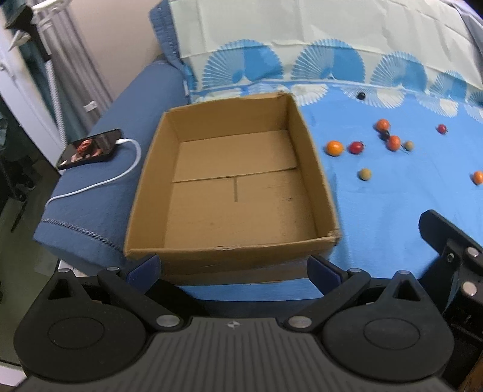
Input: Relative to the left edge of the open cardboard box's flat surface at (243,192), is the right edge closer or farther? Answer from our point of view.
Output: closer
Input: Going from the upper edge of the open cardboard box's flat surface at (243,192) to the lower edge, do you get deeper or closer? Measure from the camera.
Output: closer
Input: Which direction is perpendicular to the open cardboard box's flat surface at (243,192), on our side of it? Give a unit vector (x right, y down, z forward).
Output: x=-0.14, y=-0.58, z=-0.81
